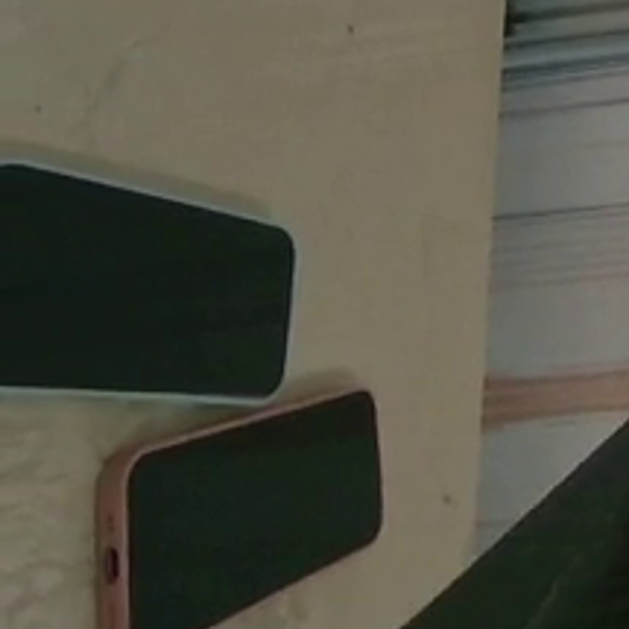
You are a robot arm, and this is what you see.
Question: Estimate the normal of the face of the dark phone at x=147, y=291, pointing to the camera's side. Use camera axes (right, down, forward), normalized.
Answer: x=0.81, y=-0.05, z=-0.59

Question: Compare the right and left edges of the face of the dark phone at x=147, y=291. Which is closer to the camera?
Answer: left

